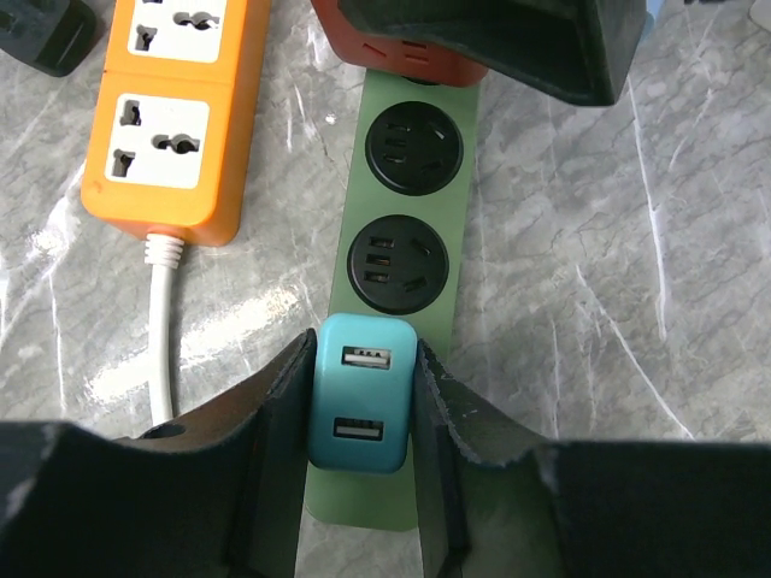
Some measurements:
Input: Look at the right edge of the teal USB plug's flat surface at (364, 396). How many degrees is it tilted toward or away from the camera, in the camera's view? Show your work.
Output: Normal (right, down, forward): x=0.07, y=-0.14, z=-0.99
Result: 2° away from the camera
